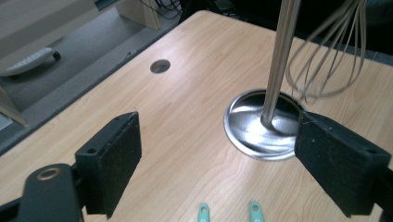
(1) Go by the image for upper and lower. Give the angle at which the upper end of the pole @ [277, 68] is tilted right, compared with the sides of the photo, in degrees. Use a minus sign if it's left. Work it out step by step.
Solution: Ends: upper [292, 0]; lower [264, 127]
Result: 13
